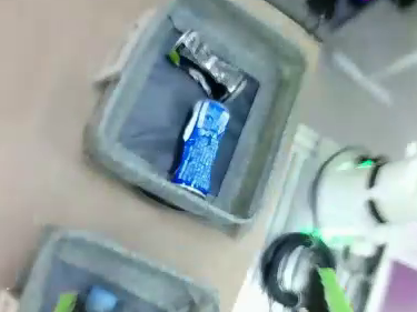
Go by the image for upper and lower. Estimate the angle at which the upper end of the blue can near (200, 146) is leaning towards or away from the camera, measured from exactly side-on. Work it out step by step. Ends: upper (214, 100); lower (187, 192)
Axis, lower to upper (right, down, forward): [0.26, -0.91, 0.33]
Result: 21° away from the camera
